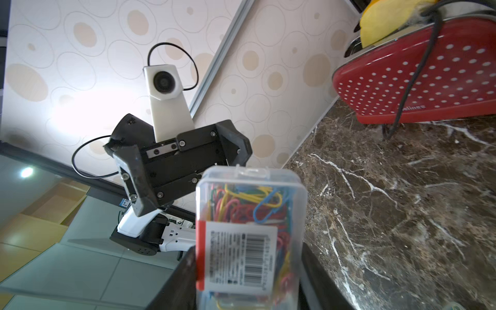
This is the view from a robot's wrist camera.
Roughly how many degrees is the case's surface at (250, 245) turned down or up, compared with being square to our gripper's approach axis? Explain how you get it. Normal (right, down, forward): [0.01, 0.06, -1.00]
Fingers: [0.00, -0.45, 0.89]
Result: up by 23°
